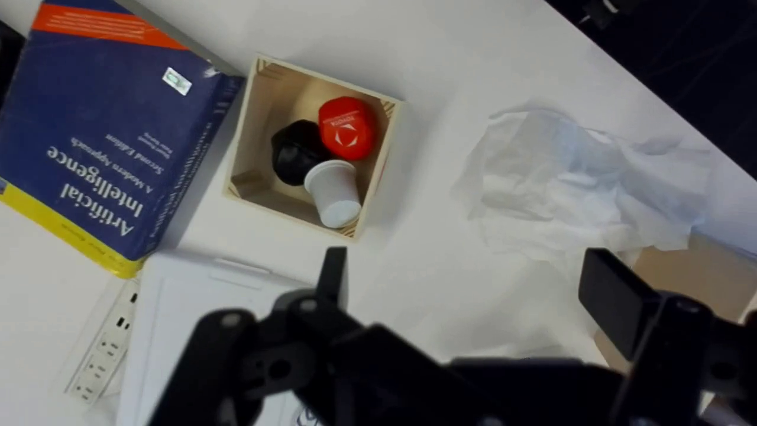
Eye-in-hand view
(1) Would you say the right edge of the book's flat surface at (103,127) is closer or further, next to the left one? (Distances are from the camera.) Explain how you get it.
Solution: Normal (right, down, forward): x=-0.14, y=0.18, z=-0.98
Result: Closer
